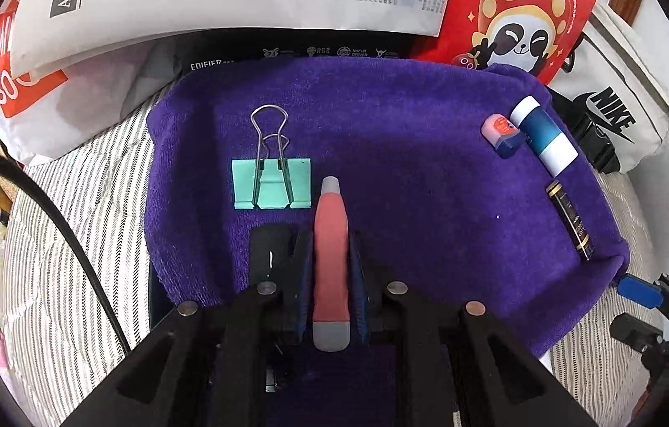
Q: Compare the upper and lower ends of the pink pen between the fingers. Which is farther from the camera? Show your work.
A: Ends: upper x=331, y=176; lower x=331, y=351
Axis, lower to upper (right, down, forward): [0.00, -0.93, 0.37]
Result: The upper end.
